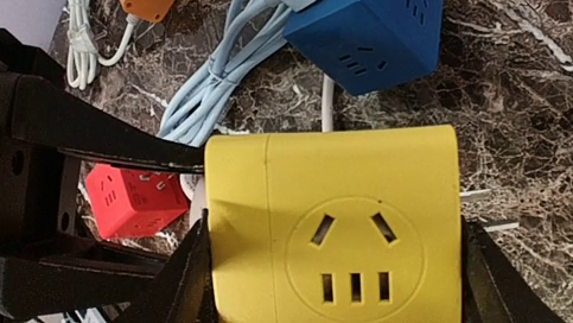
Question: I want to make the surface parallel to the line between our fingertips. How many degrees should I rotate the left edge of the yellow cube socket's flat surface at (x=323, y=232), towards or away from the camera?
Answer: turn it towards the camera by 3 degrees

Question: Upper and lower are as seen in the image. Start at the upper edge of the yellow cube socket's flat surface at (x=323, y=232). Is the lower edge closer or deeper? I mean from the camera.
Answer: deeper

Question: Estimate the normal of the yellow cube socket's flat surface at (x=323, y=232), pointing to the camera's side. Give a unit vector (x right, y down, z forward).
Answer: x=-0.21, y=0.08, z=-0.97

